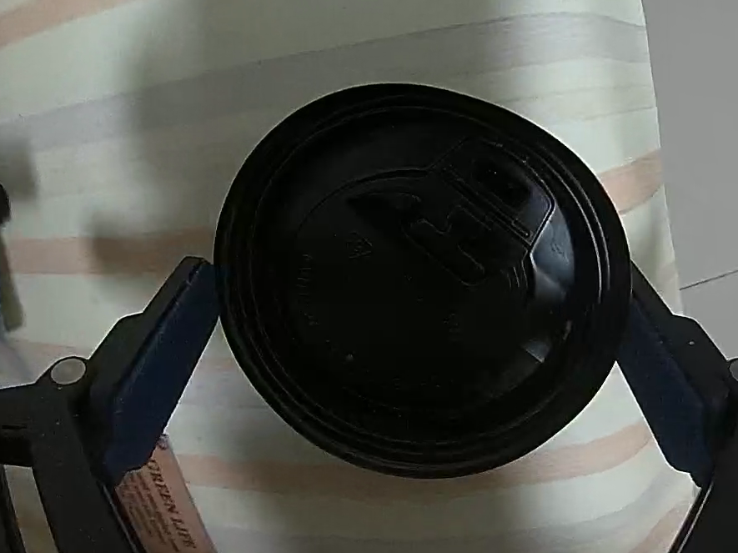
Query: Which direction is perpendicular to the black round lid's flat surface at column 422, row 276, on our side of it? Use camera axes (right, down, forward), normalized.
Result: x=-0.22, y=0.15, z=-0.96
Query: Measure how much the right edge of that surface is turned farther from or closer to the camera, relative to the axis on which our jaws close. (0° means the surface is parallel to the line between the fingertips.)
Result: 9 deg closer
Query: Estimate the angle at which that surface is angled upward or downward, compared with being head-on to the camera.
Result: 9 deg down
